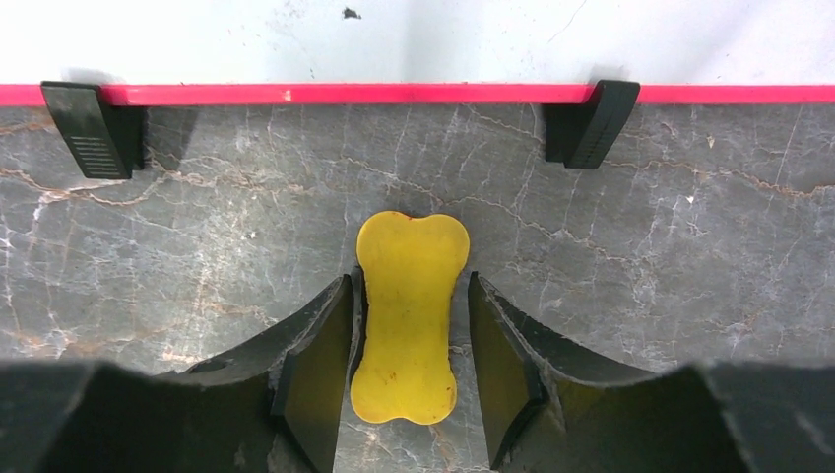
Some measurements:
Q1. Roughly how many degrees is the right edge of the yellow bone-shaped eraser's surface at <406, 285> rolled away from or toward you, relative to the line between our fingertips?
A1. 4° away from me

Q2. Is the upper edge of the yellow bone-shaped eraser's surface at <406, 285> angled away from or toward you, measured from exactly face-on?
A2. Toward me

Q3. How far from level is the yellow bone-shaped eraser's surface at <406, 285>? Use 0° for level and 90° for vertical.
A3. 5°

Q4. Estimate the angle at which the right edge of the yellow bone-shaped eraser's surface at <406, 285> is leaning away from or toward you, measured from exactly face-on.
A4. 3° away from me

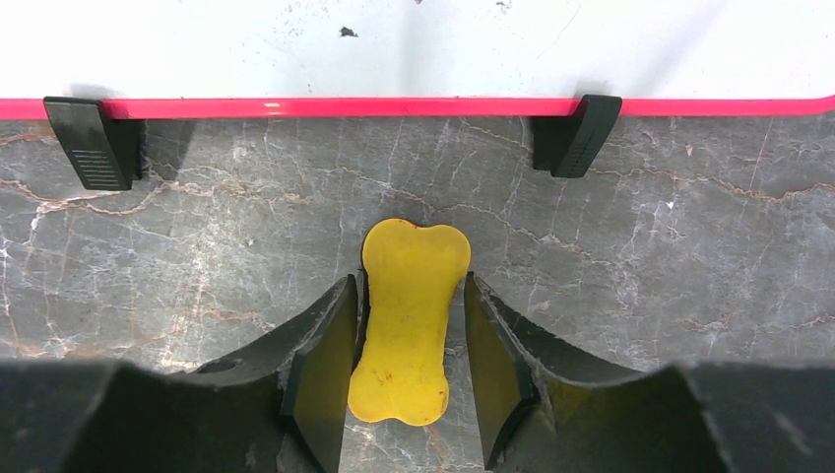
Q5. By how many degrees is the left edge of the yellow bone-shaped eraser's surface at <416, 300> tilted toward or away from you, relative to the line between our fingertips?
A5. 5° toward me

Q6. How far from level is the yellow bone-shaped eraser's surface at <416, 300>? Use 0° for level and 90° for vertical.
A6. 2°

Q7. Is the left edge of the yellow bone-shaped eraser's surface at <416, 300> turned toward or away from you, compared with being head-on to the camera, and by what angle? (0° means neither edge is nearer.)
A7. 5° toward me

